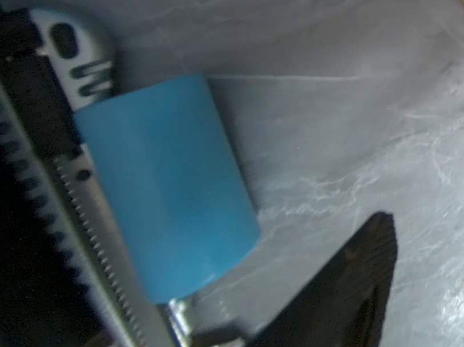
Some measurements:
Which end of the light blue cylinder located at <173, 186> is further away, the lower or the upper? the lower end
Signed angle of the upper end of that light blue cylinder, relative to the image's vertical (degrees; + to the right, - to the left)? -22
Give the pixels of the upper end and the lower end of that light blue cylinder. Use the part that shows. <135, 90> and <212, 281>
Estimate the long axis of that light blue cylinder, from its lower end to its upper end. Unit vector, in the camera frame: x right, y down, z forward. x=-0.39, y=-0.90, z=-0.19
